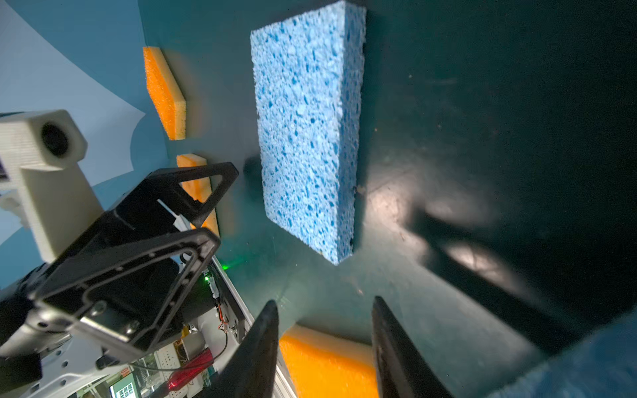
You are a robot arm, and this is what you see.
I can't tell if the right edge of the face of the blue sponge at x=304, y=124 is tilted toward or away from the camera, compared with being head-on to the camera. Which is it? Toward
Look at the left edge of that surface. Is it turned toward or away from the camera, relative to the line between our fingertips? Away
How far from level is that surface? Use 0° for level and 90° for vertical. 1 degree
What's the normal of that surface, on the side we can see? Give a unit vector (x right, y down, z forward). (-0.71, 0.27, -0.65)
